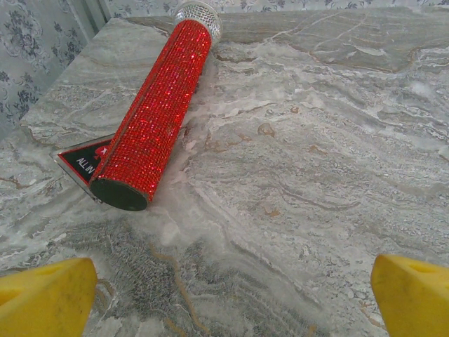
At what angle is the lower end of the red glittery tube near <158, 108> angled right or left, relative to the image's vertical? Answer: left by 25°
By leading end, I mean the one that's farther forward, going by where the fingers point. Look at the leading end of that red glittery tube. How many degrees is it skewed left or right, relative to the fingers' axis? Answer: right by 11°
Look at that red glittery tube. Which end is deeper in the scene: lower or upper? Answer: the upper end
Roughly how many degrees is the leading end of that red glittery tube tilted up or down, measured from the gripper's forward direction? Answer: up by 29°
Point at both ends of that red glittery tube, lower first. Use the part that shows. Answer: <113, 206> and <206, 5>
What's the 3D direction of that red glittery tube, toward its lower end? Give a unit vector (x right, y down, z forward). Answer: [-0.18, 0.80, -0.57]
